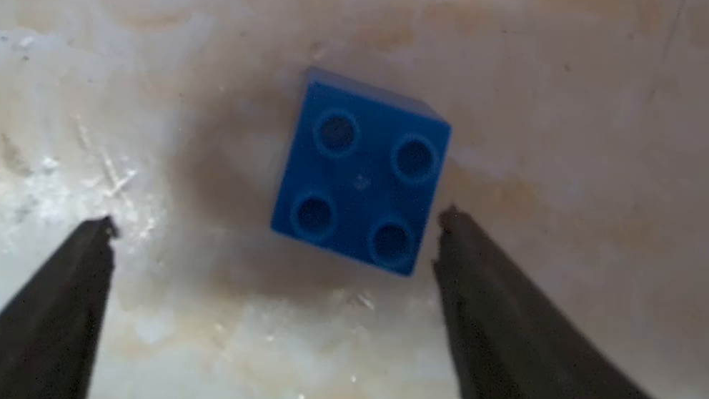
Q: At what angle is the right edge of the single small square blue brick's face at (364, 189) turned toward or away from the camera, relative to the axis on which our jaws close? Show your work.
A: Normal (right, down, forward): (0.14, 0.34, -0.93)
Line between the fingertips: (0.99, -0.02, 0.16)
Result: 1 deg toward
